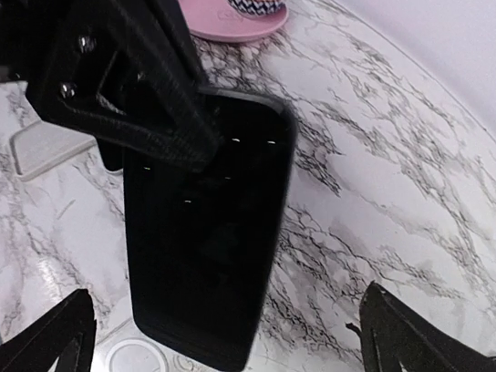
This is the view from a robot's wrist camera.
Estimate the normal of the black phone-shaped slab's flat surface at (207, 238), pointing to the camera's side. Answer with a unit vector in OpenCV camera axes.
(-0.29, 0.36, -0.89)

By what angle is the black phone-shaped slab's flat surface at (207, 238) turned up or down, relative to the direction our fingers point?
10° up

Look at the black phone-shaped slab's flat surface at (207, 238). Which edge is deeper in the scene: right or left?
left

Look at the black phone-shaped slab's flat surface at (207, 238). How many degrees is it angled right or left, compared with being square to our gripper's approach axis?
21° left

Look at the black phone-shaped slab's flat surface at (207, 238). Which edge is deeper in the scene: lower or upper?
lower

